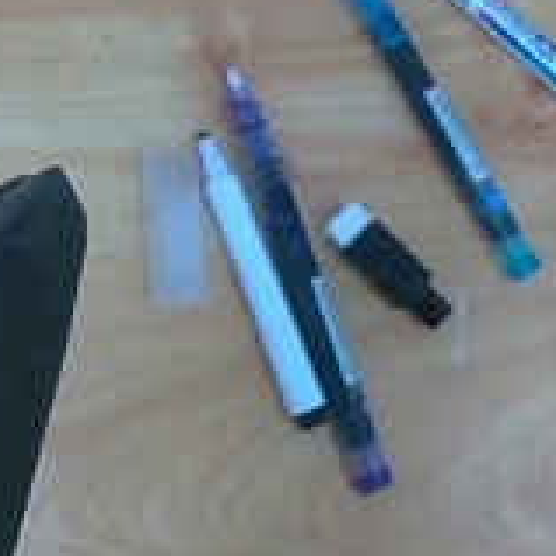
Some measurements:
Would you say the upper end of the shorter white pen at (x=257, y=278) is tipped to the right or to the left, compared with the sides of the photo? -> Left.
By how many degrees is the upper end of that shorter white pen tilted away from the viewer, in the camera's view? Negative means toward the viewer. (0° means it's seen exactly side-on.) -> 6
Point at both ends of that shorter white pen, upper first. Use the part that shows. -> (x=203, y=133) and (x=313, y=426)
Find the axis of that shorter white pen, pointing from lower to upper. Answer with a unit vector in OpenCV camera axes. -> x=-0.36, y=-0.93, z=0.09
